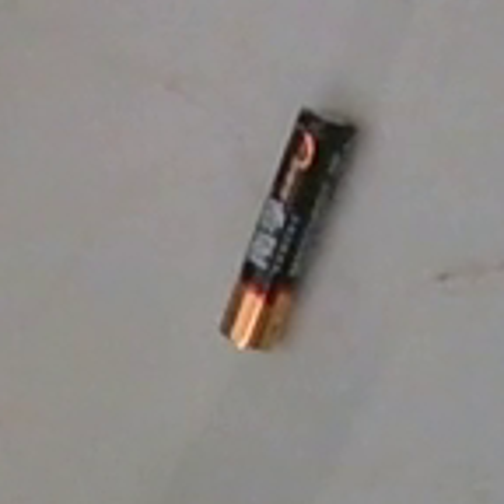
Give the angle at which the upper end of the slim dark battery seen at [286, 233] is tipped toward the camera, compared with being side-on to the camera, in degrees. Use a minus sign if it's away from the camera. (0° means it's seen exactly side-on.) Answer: 14
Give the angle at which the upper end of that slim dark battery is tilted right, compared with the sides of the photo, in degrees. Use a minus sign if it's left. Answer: 19
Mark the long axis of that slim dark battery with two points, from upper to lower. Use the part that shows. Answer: [326, 117] and [245, 350]
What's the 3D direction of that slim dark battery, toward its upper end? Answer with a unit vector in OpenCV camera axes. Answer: (0.32, -0.91, -0.26)
